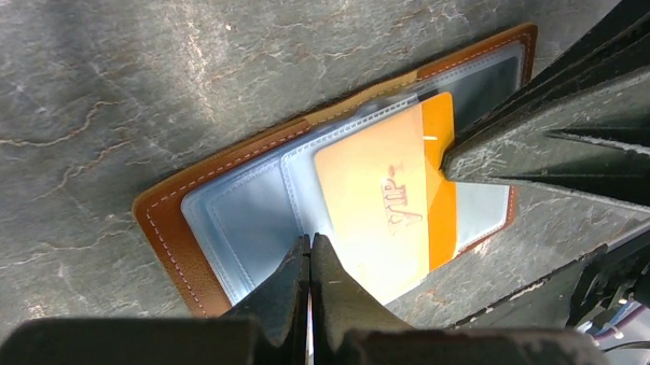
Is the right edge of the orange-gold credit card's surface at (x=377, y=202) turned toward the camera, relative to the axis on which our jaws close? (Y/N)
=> N
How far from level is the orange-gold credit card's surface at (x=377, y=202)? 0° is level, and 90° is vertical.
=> 4°
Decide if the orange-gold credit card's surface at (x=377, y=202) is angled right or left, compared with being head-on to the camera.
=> right
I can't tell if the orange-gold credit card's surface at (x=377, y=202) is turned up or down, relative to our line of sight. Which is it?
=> down
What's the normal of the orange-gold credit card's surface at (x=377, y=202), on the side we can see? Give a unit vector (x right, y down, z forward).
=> [0.46, 0.43, -0.78]
